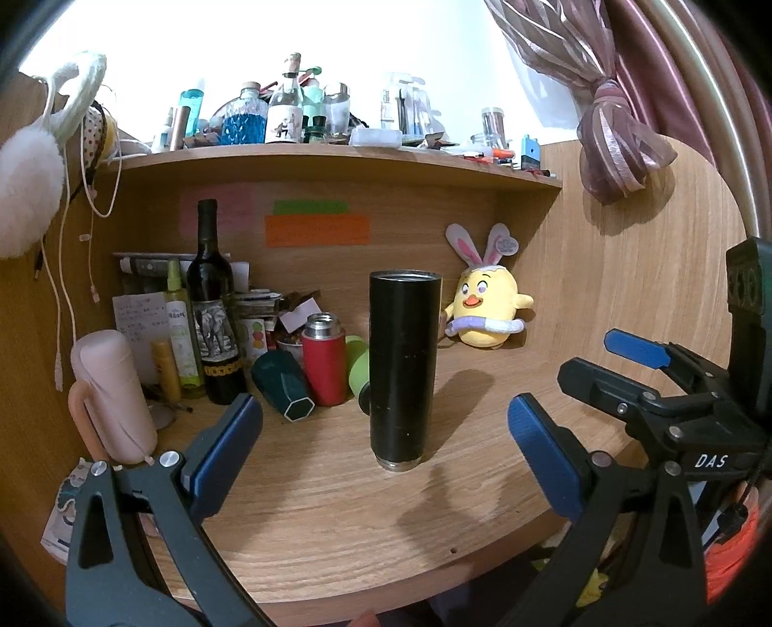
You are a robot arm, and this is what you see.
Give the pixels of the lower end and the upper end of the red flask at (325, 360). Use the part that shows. (331, 407) and (320, 312)
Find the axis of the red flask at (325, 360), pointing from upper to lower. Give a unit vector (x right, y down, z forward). [0.04, 0.97, 0.23]
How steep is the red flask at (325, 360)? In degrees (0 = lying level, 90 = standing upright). 85 degrees
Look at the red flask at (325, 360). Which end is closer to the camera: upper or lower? upper
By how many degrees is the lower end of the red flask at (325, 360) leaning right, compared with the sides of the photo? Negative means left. 7
